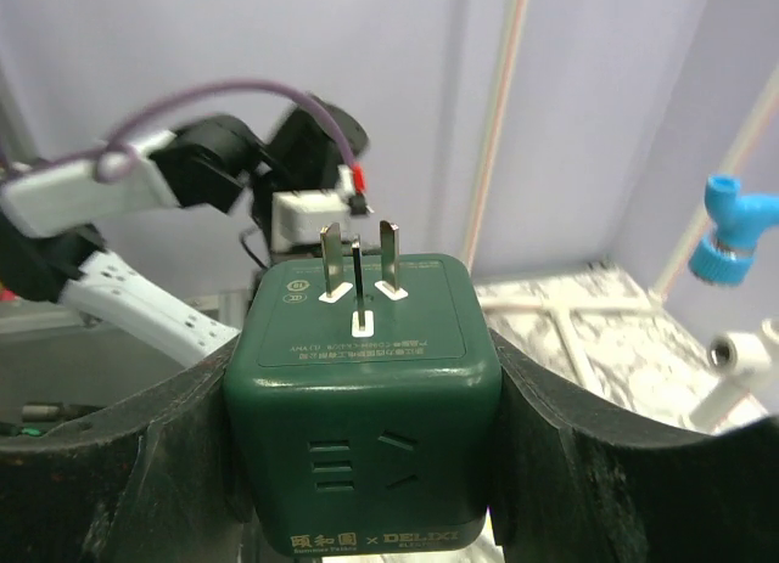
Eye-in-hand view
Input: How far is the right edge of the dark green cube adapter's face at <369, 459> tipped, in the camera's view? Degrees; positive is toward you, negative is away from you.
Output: -1
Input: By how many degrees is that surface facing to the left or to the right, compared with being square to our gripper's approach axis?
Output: 3 degrees right
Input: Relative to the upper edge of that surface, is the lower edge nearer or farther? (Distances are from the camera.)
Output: farther
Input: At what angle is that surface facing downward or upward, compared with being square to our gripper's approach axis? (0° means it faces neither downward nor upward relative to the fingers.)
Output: 21 degrees up
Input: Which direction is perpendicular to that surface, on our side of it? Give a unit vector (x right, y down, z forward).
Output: [0.04, 0.49, -0.87]
